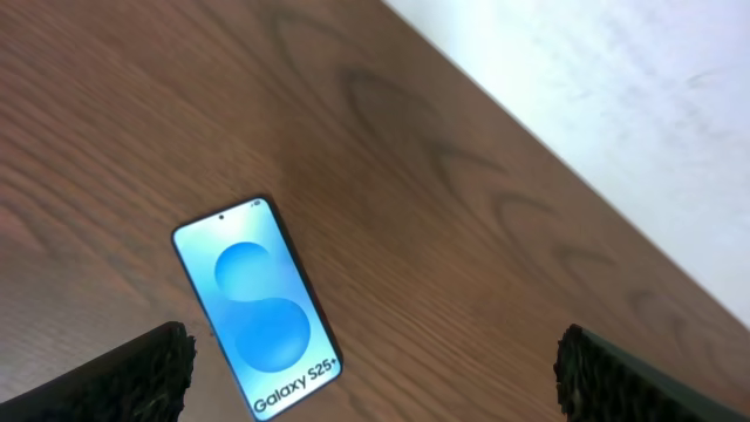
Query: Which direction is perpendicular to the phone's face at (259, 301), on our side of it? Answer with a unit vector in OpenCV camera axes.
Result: [0.38, -0.12, -0.92]
